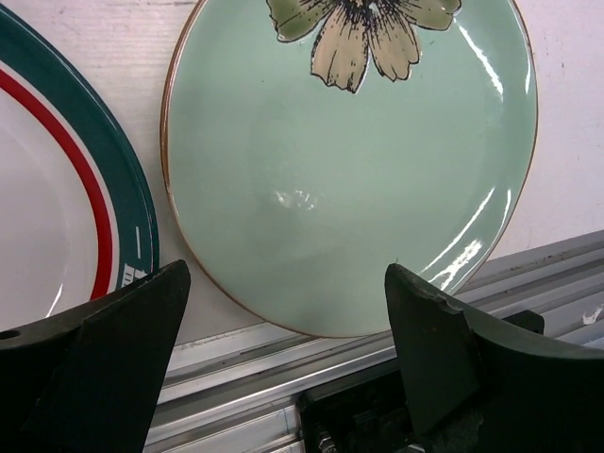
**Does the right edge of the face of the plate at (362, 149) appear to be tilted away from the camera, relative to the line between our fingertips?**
Yes

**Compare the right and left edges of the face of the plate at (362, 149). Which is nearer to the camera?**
Left

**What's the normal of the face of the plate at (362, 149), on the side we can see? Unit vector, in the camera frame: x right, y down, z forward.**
x=0.35, y=0.25, z=-0.90

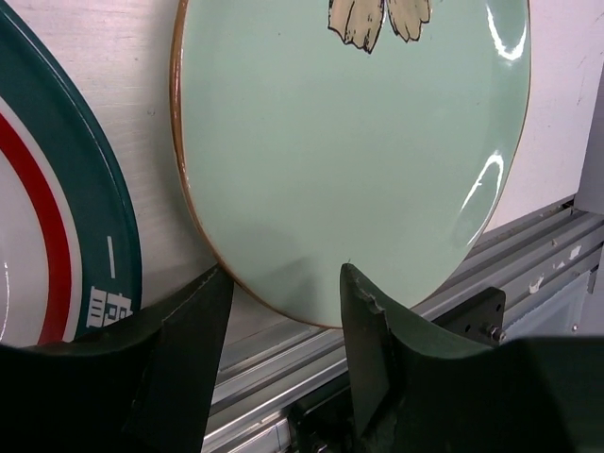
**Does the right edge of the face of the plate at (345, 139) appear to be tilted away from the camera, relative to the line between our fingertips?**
Yes

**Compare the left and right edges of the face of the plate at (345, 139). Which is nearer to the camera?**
Left

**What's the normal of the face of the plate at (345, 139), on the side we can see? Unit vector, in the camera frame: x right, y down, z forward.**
x=0.56, y=0.21, z=-0.80

